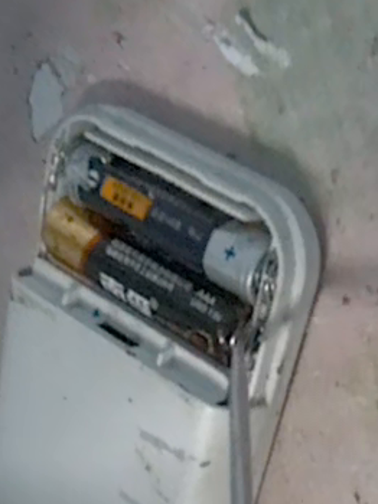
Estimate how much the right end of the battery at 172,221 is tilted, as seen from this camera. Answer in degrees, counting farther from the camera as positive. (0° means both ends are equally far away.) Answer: -38
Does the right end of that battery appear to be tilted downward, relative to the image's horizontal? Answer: Yes.
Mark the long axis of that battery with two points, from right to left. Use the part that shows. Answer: 272,278 and 67,162
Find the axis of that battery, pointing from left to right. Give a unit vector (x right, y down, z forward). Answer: [0.72, 0.38, -0.58]
